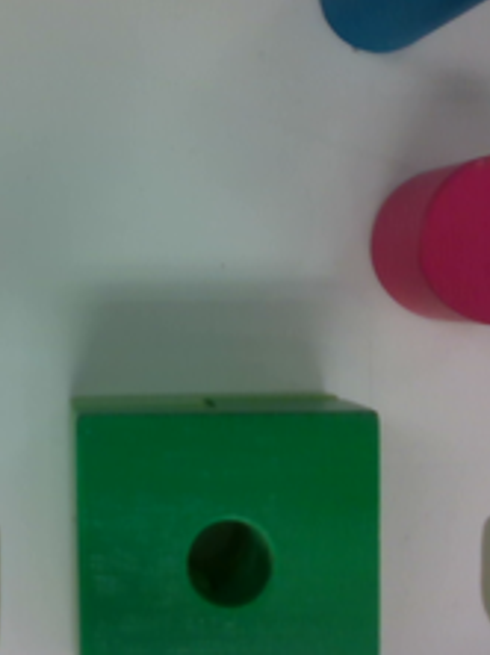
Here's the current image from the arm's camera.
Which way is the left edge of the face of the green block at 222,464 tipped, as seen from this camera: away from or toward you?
toward
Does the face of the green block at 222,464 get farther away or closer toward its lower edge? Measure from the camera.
farther away
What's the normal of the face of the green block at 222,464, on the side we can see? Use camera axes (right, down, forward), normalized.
(0.21, 0.07, -0.97)
